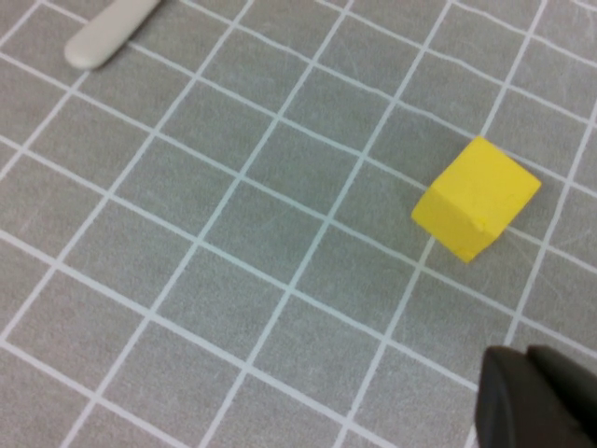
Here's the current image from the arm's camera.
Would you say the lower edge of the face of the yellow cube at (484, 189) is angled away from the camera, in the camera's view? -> no
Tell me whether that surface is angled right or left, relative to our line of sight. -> right
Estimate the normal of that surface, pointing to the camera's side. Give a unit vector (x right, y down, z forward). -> (0.07, -0.38, -0.92)
